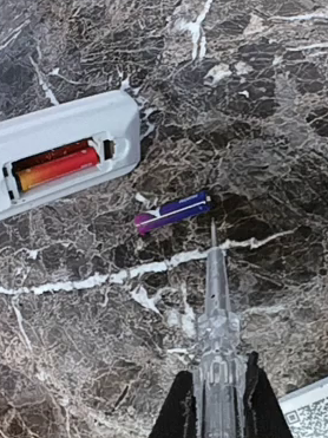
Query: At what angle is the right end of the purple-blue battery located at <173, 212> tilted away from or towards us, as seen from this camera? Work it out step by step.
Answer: Ends: right <210, 199>; left <136, 225>
Axis, left to right (right, down, forward): x=0.84, y=-0.29, z=-0.47
Result: towards by 26°
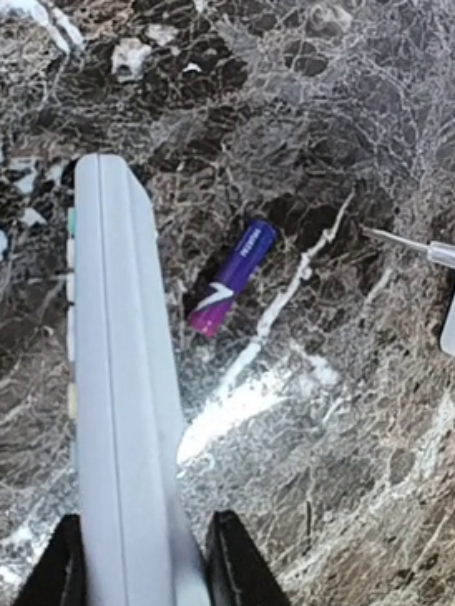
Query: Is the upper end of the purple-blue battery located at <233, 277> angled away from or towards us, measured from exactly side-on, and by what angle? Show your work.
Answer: Ends: upper <268, 223>; lower <197, 330>
Axis, lower to upper (right, down, forward): x=0.54, y=-0.81, z=0.25
Result: away by 17°
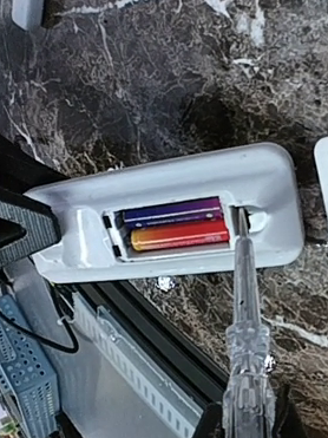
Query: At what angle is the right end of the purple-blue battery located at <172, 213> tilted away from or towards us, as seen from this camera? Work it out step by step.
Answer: Ends: right <221, 207>; left <124, 219>
Axis, left to right (right, down, forward): x=0.91, y=-0.11, z=-0.41
Result: towards by 23°
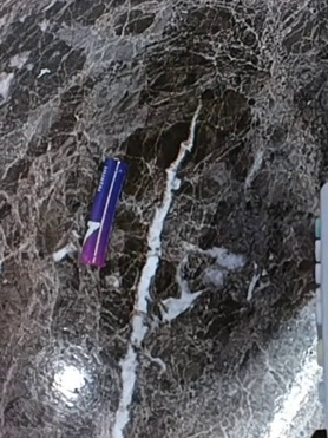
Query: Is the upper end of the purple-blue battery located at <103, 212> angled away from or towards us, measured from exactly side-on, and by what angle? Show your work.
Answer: Ends: upper <119, 160>; lower <90, 266>
Axis, lower to upper (right, down, forward): x=0.26, y=-0.96, z=0.08
Result: away by 3°
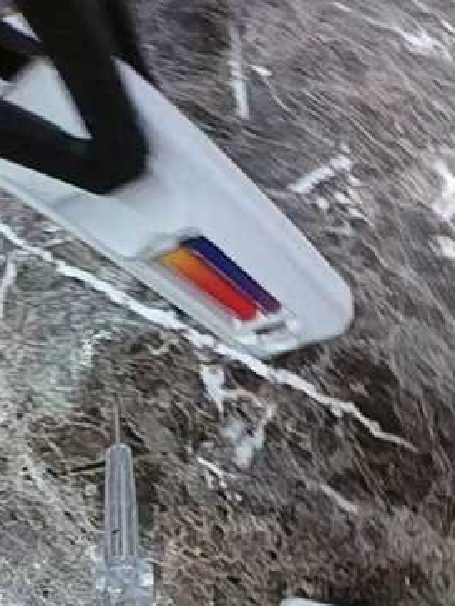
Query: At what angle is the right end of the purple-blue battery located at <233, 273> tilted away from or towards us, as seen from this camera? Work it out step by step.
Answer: Ends: right <276, 311>; left <189, 235>
Axis, left to right (right, down, forward): x=0.58, y=0.47, z=0.67
Result: away by 41°
